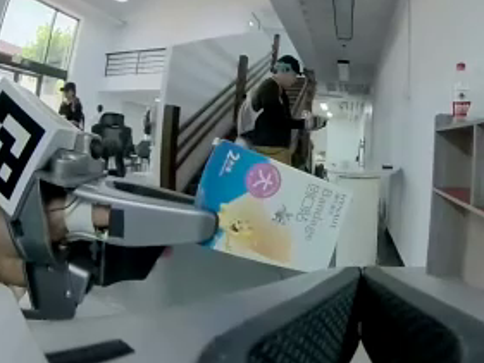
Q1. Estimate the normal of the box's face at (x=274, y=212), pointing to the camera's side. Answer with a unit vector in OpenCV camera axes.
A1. x=-0.03, y=0.02, z=-1.00

